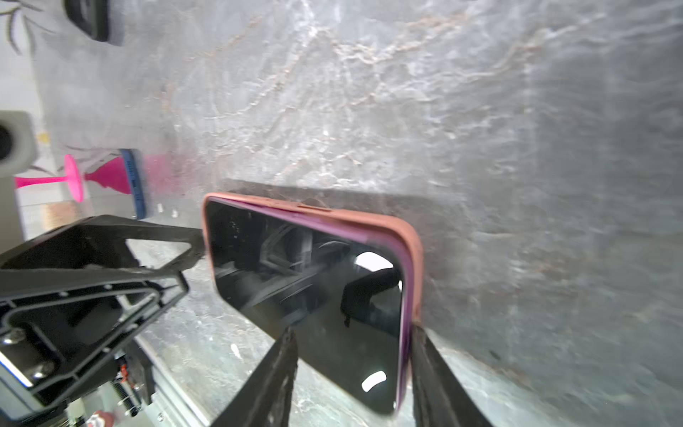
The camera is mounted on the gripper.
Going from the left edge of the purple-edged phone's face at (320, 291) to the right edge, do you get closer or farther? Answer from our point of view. Closer.
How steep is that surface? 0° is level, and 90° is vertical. 2 degrees.
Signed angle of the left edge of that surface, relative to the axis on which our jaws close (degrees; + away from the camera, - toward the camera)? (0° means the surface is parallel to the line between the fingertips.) 34
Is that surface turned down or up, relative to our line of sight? Down.
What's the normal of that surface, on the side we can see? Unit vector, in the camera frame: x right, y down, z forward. [-0.57, 0.23, -0.79]
